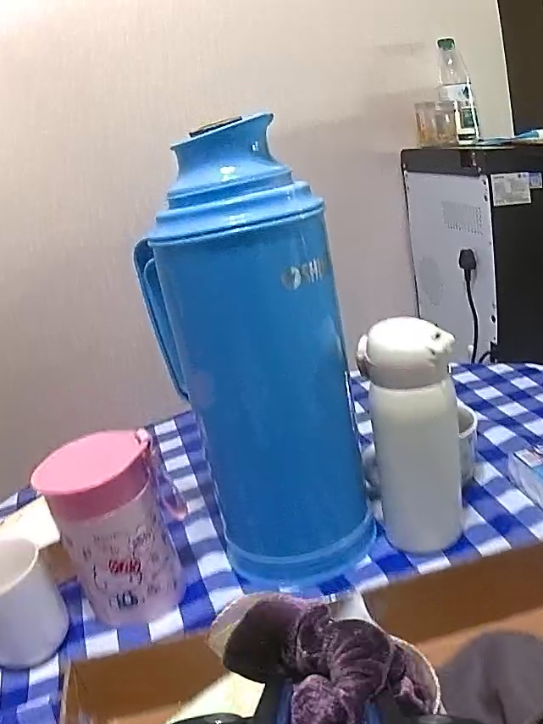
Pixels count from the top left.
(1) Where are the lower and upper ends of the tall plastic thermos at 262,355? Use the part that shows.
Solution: 319,589 and 207,123
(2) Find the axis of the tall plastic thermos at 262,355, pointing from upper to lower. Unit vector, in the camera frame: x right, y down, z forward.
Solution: [0.22, 0.93, 0.30]
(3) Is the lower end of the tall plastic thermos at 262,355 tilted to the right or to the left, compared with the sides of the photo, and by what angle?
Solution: to the right by 13°
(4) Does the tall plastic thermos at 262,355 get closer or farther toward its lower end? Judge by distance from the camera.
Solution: farther
